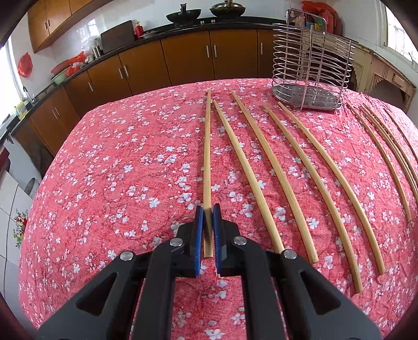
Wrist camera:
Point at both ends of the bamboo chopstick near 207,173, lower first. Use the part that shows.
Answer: 207,257 and 207,89
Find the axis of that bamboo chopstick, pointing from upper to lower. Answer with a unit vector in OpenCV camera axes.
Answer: x=0.01, y=0.78, z=-0.63
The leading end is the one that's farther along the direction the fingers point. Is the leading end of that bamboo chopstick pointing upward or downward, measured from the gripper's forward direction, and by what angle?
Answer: upward by 36 degrees
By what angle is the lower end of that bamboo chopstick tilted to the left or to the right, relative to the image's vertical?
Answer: 0 degrees
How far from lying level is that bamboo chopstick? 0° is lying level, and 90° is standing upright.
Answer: 1 degree
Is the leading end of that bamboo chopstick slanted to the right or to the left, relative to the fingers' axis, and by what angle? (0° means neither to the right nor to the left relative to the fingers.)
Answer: 0 degrees
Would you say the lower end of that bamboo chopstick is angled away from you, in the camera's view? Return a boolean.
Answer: false
